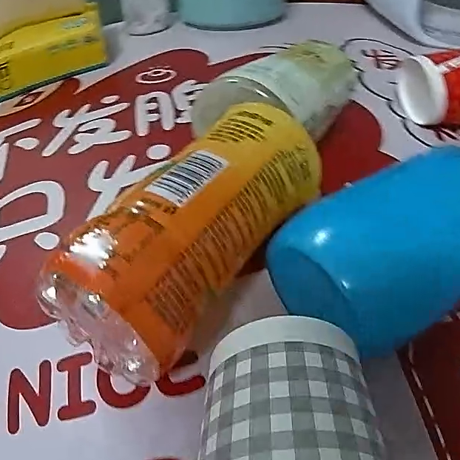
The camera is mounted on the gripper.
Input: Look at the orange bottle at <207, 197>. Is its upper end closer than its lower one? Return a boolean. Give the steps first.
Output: Ends: upper <335, 44>; lower <97, 365>
Axis, lower to upper (right, down, forward): x=0.42, y=-0.67, z=0.61
Result: false
